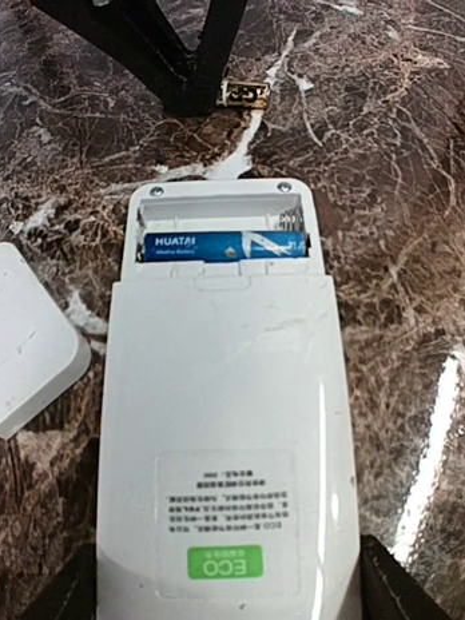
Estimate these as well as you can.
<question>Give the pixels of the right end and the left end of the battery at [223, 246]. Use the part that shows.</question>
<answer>[305, 244] and [141, 249]</answer>
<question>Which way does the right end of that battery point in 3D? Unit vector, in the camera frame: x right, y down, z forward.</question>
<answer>(1.00, -0.02, -0.01)</answer>
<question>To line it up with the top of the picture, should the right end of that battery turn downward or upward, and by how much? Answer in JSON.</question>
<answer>{"turn": "down", "degrees": 2}</answer>
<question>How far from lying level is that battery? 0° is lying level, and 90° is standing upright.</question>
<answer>3°</answer>
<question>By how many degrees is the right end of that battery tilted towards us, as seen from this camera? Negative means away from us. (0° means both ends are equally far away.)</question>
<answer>2</answer>
